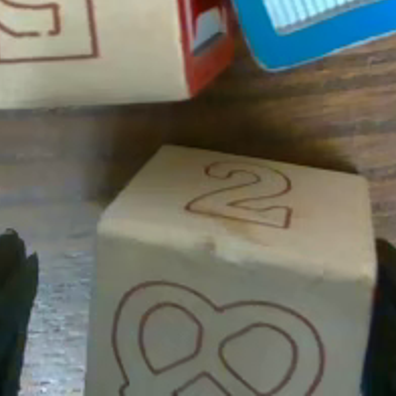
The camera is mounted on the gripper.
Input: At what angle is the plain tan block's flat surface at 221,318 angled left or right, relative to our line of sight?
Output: 9° left
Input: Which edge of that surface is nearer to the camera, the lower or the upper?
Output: upper
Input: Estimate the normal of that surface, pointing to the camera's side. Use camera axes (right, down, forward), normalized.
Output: [-0.17, 0.31, -0.94]
